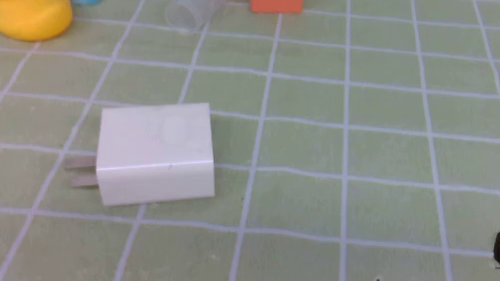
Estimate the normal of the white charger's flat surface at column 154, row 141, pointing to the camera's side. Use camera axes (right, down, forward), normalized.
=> [0.03, -0.69, -0.72]
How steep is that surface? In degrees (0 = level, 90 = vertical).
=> 1°
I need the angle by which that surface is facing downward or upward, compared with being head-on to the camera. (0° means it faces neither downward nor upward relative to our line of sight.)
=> 44° upward
